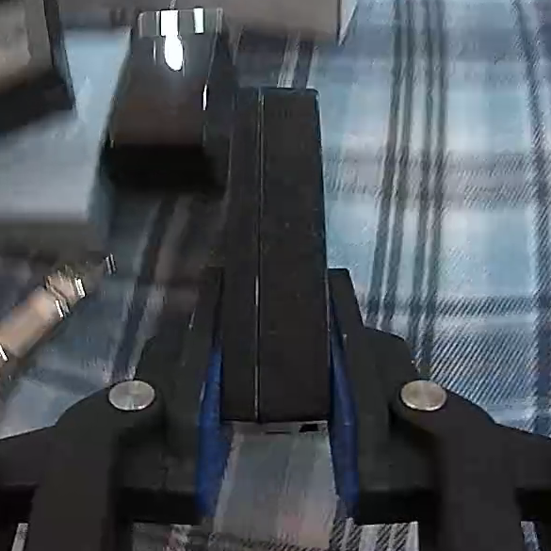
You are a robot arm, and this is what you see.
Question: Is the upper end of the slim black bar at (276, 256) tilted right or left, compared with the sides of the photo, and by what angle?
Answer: Right by 2°

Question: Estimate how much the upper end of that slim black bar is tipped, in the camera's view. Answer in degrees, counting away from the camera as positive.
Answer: 22

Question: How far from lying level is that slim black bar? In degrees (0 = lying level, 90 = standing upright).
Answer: 3°

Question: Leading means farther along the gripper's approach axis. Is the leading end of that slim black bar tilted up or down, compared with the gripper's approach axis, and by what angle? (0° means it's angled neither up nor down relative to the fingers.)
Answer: Up by 43°

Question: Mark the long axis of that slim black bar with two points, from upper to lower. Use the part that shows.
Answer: (281, 88) and (269, 424)

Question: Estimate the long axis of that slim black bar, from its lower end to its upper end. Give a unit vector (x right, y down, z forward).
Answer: x=0.03, y=-0.95, z=0.31

